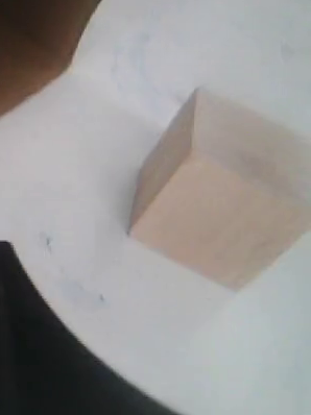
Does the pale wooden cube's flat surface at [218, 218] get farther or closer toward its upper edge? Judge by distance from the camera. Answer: closer
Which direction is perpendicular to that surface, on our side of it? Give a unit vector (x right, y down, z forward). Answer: (-0.13, 0.64, -0.76)
